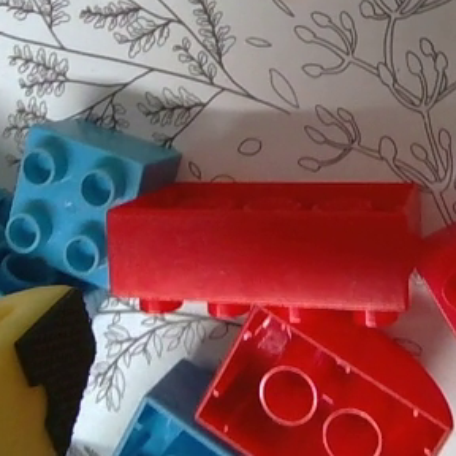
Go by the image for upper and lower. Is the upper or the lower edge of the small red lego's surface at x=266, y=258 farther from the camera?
the lower edge
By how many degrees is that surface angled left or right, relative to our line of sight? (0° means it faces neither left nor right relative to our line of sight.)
21 deg left
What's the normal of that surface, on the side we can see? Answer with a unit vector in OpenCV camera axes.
[-0.39, 0.26, -0.88]
